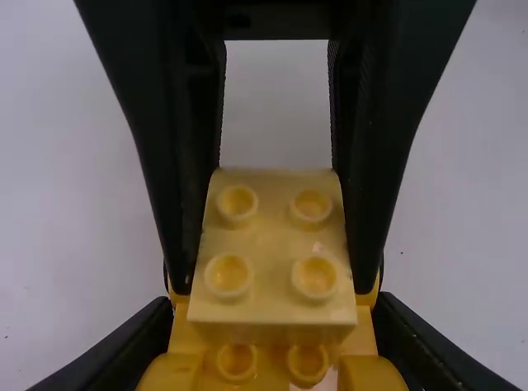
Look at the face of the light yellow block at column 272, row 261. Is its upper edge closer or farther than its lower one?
Farther

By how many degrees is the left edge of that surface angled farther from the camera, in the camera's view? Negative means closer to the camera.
-2

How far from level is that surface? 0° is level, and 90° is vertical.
5 deg

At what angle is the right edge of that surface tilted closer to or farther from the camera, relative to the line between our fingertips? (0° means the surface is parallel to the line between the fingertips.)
2 deg farther

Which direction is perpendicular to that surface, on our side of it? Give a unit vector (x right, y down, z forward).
(0.00, -0.54, -0.84)

